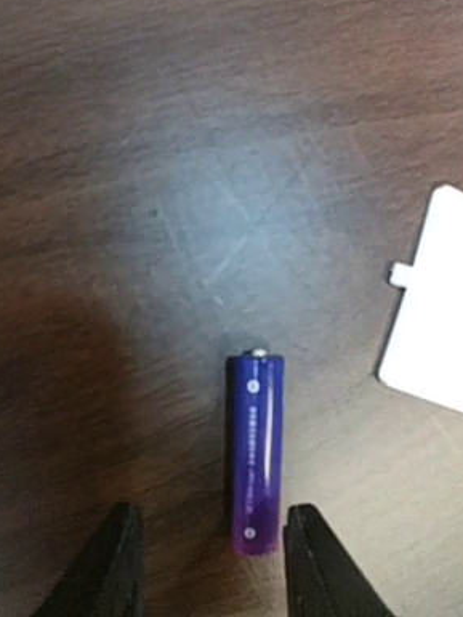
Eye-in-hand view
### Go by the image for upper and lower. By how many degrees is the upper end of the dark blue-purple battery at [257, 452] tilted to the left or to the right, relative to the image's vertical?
to the right by 1°

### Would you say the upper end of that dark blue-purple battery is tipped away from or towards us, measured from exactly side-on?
towards us

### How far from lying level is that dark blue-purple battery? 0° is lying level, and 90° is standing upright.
4°

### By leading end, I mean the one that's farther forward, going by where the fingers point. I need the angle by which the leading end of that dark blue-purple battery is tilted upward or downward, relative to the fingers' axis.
upward by 64°

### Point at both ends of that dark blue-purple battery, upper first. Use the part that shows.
[258, 350] and [254, 555]

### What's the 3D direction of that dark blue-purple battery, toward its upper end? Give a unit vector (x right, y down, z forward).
(0.00, -1.00, -0.08)

